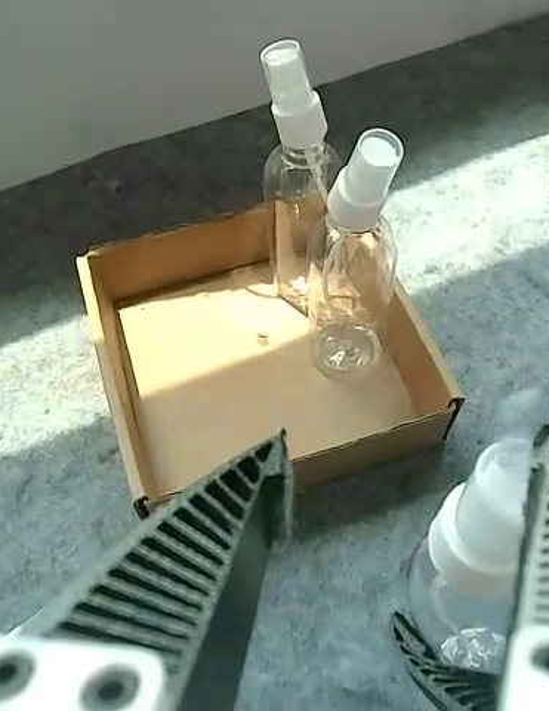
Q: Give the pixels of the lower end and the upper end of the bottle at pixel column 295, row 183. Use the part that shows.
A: column 288, row 311 and column 303, row 40
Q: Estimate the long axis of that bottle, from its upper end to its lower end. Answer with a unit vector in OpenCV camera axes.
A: (-0.02, 0.63, 0.78)
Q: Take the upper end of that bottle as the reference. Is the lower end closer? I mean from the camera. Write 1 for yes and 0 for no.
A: 0
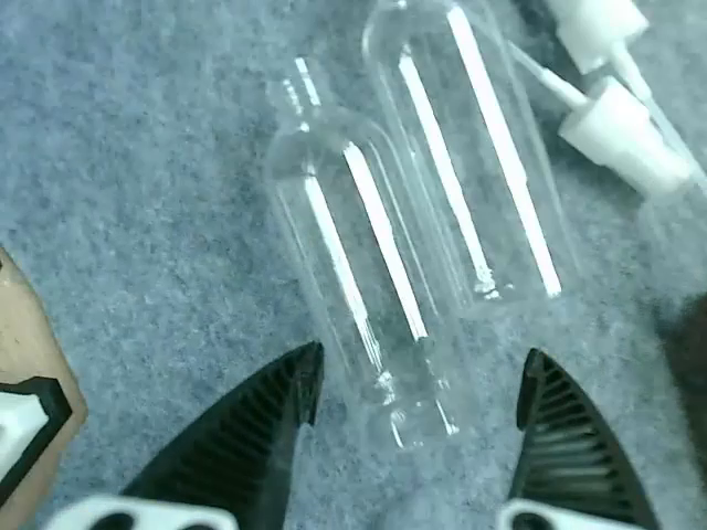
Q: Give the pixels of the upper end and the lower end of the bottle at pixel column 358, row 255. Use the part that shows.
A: column 294, row 59 and column 420, row 446
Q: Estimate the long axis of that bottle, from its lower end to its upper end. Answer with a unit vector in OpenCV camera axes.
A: (-0.31, -0.95, -0.05)
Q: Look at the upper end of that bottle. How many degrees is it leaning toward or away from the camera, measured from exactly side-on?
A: 2 degrees toward the camera.
